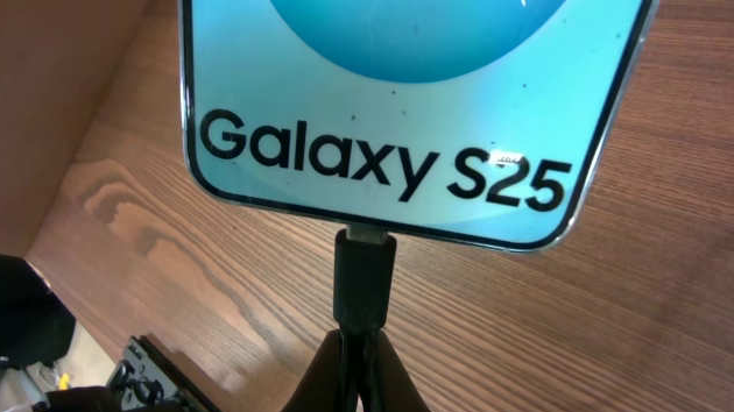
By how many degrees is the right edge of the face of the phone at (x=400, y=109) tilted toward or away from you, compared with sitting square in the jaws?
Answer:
toward me by 10 deg
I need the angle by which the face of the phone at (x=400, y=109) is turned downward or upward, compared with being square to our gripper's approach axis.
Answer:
upward by 5 deg
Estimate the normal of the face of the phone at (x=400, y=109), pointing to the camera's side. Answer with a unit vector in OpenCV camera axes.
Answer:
[-0.16, 0.32, -0.93]
